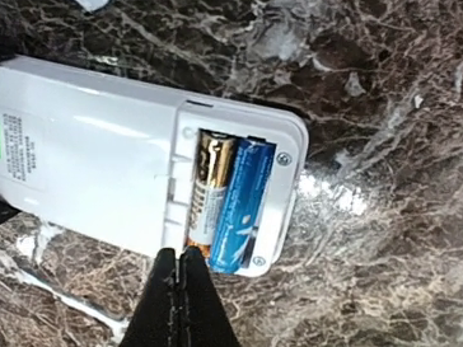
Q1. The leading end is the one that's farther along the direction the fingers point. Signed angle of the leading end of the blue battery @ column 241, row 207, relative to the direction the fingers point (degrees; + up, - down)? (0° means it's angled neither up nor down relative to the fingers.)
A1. 71

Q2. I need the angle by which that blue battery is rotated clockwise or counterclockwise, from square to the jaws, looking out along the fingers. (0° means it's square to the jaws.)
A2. 13 degrees clockwise

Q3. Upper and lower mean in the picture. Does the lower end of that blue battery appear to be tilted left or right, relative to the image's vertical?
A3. Left

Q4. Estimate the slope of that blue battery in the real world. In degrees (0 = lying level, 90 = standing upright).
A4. 9 degrees

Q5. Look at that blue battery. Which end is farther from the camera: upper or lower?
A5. Lower

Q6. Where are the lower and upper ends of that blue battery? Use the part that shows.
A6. column 221, row 273 and column 260, row 141

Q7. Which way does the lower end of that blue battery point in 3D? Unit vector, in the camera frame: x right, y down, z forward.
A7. x=-0.23, y=0.90, z=0.37

